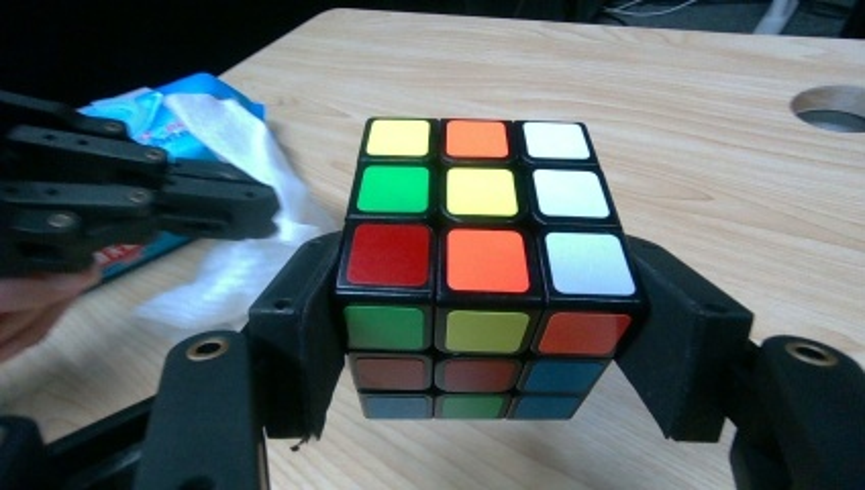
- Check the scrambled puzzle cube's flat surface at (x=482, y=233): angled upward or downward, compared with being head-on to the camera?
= up
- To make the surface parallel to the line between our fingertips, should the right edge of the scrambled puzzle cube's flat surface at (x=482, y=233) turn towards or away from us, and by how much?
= turn it 2° towards us
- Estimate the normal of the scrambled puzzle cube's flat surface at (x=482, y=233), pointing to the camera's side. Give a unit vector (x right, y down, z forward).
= x=0.05, y=-0.56, z=-0.82
